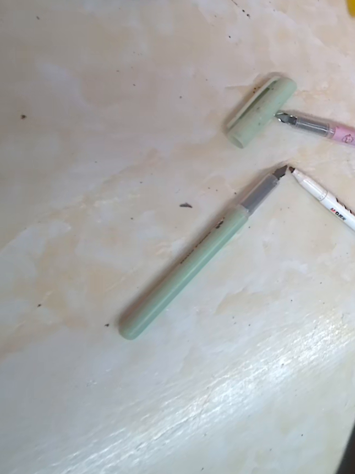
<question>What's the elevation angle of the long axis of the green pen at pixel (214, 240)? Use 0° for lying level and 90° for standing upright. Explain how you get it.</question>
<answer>Ends: lower (123, 336); upper (286, 164)
Axis, upper to lower (right, down, forward): x=-0.68, y=0.73, z=-0.05
Up: x=0.20, y=0.06, z=-0.98
Result: 3°</answer>
